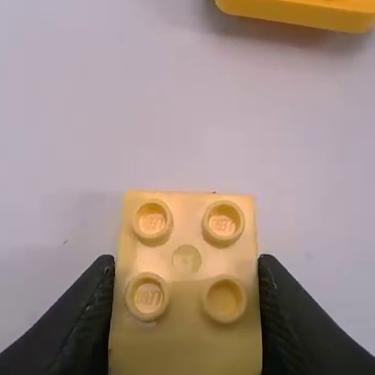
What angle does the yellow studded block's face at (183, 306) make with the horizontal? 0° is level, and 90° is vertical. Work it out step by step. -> Normal (right, down, forward): (0.00, -0.24, -0.97)
Up: (0.00, -0.32, -0.95)
Result: 5 degrees
